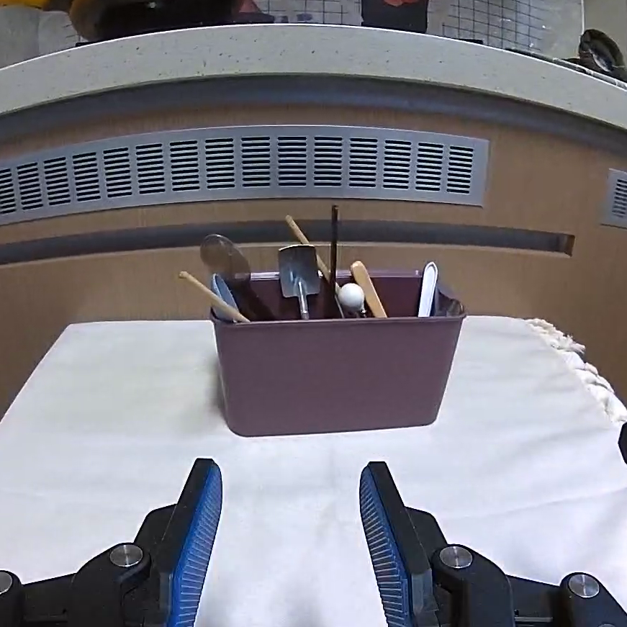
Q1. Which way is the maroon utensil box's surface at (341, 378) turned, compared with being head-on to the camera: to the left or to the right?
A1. Right

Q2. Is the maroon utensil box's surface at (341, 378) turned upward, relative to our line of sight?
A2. Nope

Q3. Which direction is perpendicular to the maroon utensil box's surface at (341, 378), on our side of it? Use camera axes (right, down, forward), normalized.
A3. x=0.12, y=0.47, z=-0.87

